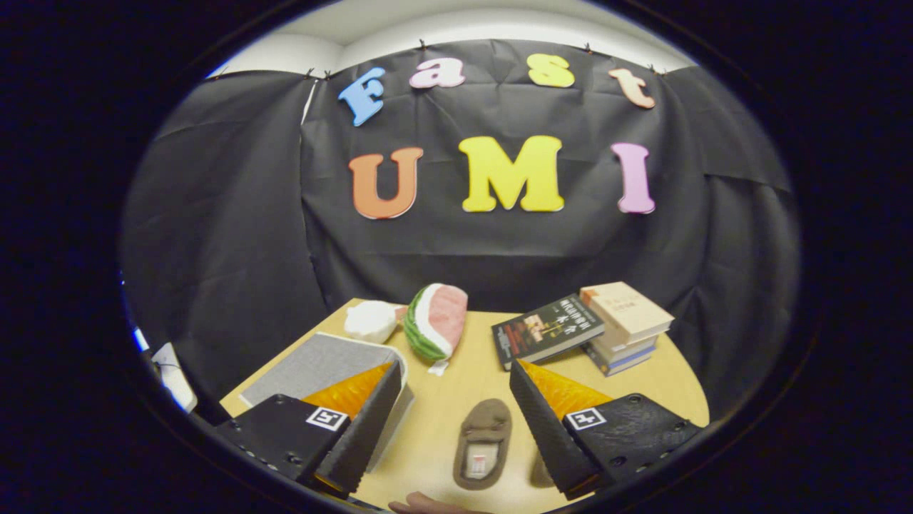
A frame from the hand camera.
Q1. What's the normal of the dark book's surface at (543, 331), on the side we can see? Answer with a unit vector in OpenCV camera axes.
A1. (-0.43, -0.84, -0.32)

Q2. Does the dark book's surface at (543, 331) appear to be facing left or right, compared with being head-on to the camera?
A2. left

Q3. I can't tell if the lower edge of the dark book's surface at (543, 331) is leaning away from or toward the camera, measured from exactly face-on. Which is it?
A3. toward the camera

